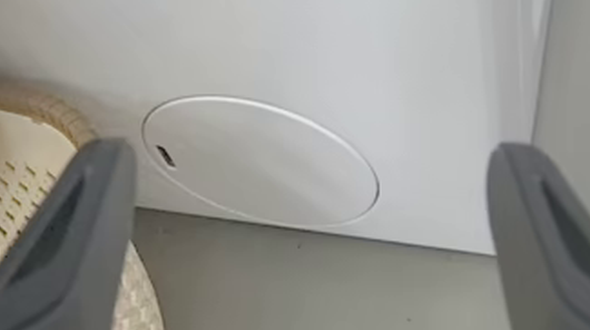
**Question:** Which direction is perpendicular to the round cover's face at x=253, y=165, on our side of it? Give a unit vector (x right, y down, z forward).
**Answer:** [-0.24, 0.86, -0.46]

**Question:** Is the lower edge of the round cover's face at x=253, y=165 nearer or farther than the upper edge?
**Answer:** farther

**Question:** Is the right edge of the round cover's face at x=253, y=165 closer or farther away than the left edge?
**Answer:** closer

